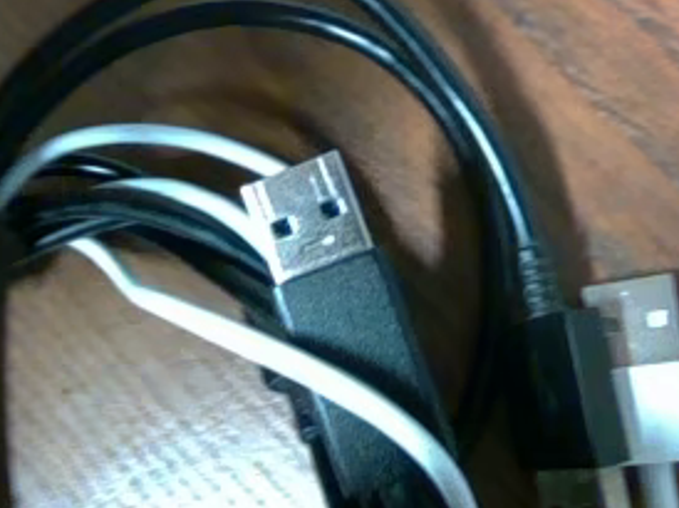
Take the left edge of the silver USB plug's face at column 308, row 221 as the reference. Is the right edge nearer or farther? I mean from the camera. nearer
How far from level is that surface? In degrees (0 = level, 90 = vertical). 5 deg
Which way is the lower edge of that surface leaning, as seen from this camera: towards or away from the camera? towards the camera
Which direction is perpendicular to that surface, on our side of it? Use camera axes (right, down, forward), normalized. [-0.15, -0.17, -0.97]
